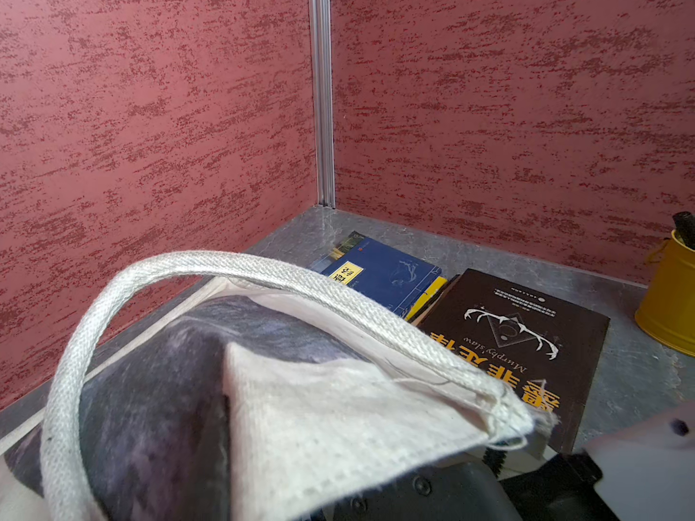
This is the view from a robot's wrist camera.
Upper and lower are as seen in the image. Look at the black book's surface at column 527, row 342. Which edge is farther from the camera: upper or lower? Upper.
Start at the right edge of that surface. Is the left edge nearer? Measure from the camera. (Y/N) Y
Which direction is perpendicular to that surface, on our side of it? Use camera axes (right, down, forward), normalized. x=0.08, y=-0.80, z=-0.60
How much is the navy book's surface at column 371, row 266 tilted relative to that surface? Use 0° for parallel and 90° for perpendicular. 2°.
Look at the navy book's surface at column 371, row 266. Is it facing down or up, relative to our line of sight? Up.
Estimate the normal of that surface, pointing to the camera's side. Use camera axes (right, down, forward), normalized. x=0.05, y=-0.82, z=-0.58
